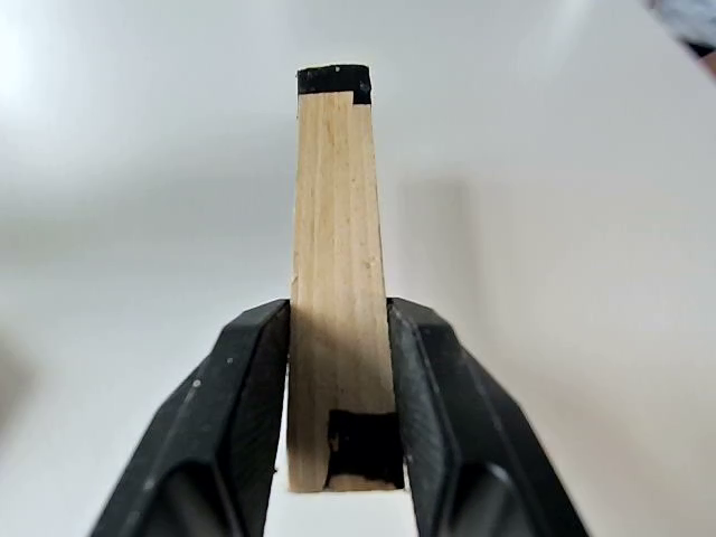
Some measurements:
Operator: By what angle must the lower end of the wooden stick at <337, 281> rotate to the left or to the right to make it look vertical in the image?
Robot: turn it 1 degree right
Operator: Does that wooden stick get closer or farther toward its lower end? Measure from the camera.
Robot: closer
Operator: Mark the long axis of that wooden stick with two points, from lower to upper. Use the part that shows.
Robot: <334, 491> and <340, 65>
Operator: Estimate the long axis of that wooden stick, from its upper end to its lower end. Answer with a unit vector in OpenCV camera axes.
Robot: [0.01, 0.91, -0.42]
